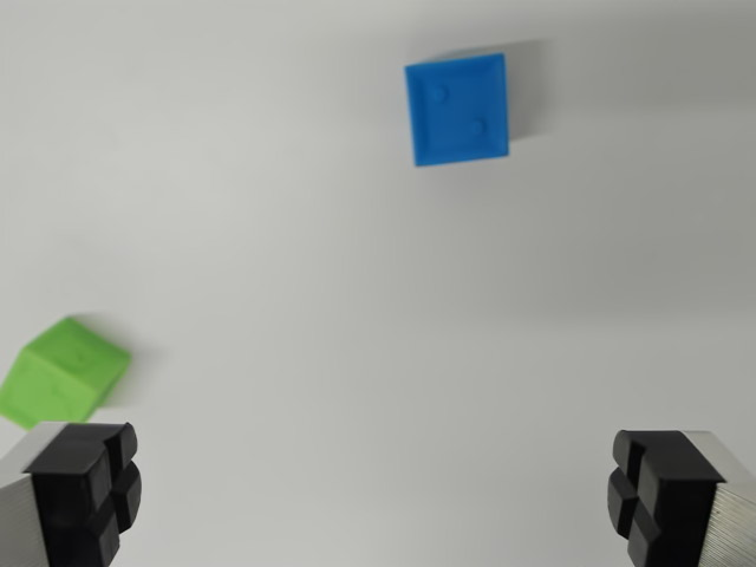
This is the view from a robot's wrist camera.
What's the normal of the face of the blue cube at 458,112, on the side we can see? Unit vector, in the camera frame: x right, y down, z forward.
[-0.05, 0.25, -0.97]

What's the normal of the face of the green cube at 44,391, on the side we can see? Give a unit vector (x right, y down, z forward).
[-0.05, 0.33, -0.94]

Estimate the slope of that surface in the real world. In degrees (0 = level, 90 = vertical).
2°

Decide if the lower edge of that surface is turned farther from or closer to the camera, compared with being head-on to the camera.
Farther from the camera

